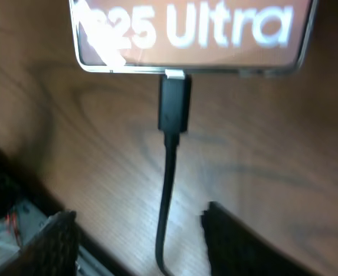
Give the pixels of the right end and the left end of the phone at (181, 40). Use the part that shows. (308, 41) and (72, 40)
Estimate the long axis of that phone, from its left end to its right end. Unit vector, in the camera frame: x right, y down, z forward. [0.99, 0.11, -0.11]
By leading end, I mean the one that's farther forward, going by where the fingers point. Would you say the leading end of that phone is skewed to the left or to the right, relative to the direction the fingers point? To the left.
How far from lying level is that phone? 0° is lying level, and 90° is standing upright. 11°.
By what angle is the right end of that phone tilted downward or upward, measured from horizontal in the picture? 0°.
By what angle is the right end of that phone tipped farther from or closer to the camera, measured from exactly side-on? Closer to the camera by 6°.
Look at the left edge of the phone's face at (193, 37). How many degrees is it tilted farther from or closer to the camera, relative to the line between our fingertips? Farther from the camera by 16°.
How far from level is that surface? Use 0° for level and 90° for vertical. 22°.
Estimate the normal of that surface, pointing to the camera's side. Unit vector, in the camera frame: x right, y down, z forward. [-0.14, 0.35, -0.93]
